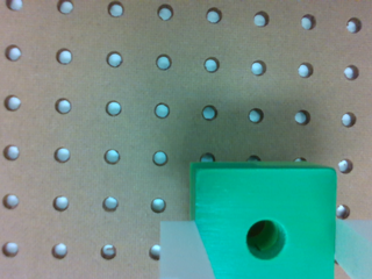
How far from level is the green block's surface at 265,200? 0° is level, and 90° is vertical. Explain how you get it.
Normal (right, down, forward): x=0.01, y=0.06, z=-1.00
Up: x=0.06, y=0.05, z=-1.00
Result: 3 degrees

